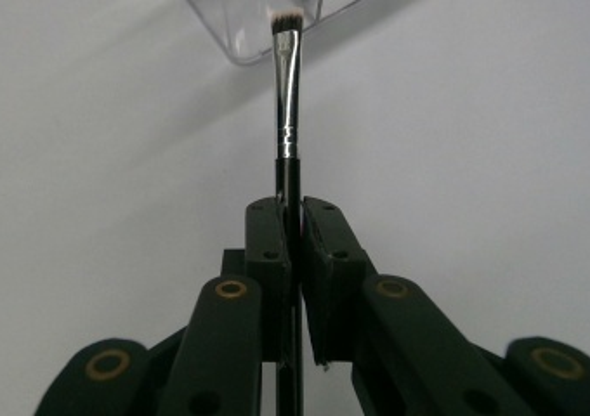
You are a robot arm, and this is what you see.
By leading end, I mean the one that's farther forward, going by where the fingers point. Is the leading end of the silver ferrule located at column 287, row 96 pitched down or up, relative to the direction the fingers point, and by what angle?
up by 60 degrees
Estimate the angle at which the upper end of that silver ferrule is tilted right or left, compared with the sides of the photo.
0 degrees
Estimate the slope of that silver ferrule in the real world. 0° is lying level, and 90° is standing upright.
5 degrees
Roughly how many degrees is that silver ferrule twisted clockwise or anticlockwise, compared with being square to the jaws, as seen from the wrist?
clockwise by 1 degree
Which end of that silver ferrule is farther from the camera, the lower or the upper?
upper
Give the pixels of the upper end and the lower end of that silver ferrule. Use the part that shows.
column 287, row 30 and column 287, row 157
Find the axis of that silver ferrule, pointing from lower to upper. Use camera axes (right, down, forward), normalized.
[0.00, -0.98, 0.21]
